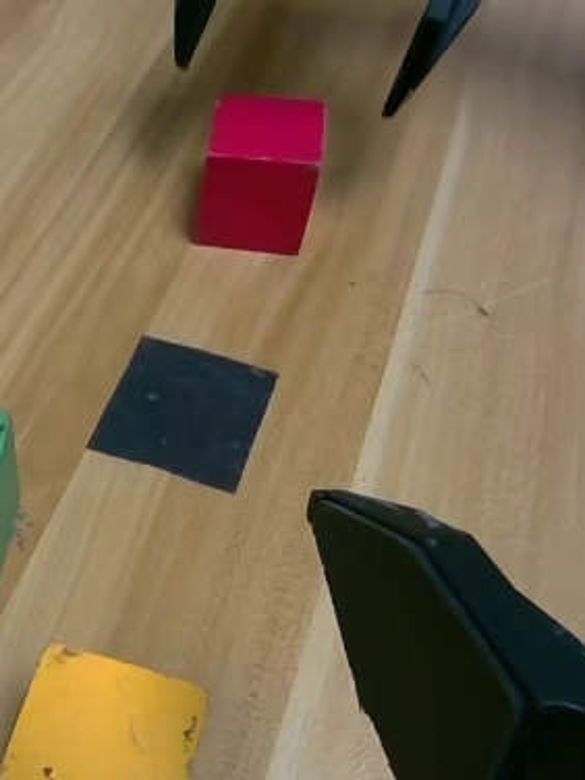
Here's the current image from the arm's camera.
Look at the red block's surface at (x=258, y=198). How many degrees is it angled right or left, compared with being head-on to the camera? left by 5°
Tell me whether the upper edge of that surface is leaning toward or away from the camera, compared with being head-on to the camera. toward the camera
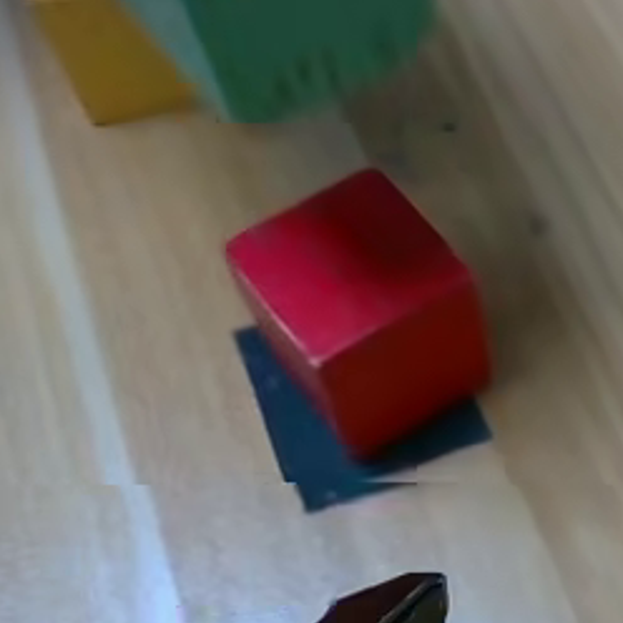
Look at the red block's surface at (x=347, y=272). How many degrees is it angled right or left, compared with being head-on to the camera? left by 17°
